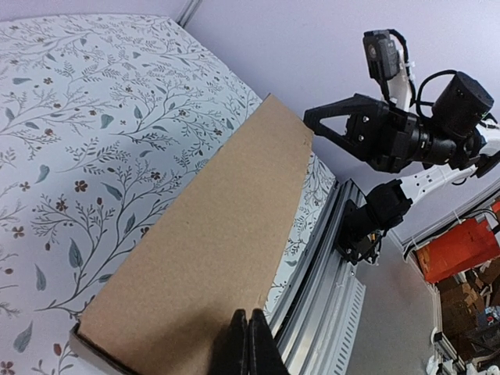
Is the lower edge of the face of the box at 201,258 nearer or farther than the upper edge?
Nearer.

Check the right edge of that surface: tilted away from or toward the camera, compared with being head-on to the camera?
Away.

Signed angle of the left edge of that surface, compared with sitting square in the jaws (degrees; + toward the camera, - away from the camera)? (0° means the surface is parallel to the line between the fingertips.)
32

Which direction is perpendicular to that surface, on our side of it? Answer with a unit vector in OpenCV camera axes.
[0.53, -0.58, -0.61]

